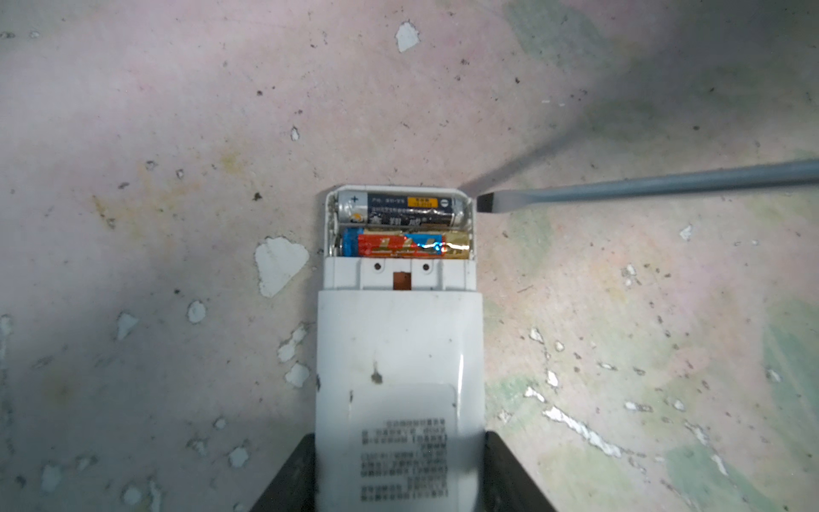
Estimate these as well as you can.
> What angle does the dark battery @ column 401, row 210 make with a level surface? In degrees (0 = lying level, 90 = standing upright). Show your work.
Ends: left column 337, row 207; right column 465, row 213
Axis, right to left (right, down, forward): x=-0.99, y=-0.03, z=-0.10
Up: x=0.12, y=-0.18, z=-0.98
Result: 1 degree
